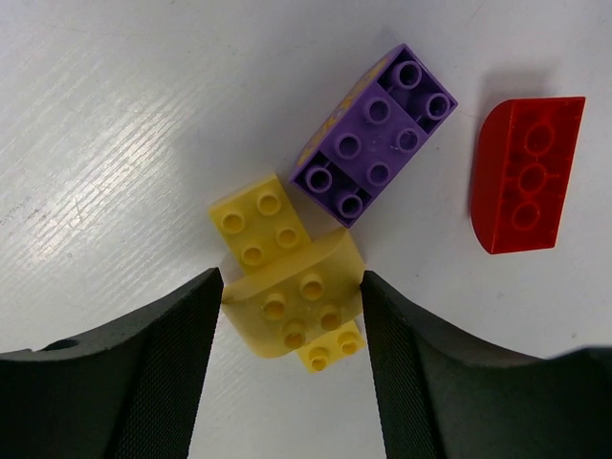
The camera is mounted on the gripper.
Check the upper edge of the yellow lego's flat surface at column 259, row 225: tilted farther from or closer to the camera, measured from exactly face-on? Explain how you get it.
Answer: Normal (right, down, forward): [0.17, 0.26, -0.95]
Result: Closer to the camera.
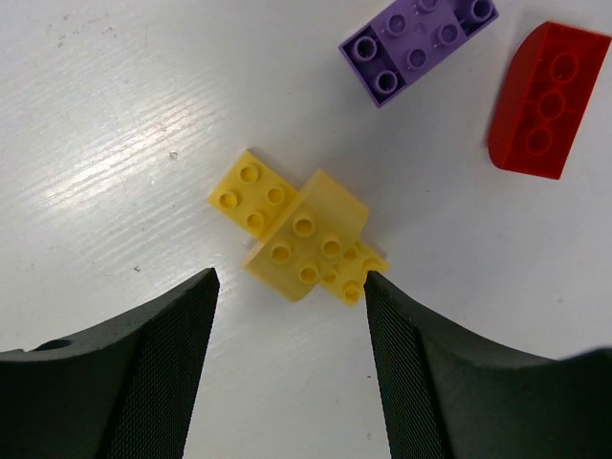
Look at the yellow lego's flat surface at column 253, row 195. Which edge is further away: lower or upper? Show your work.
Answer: Normal (right, down, forward): [0.08, 0.32, -0.94]
Result: The lower edge.
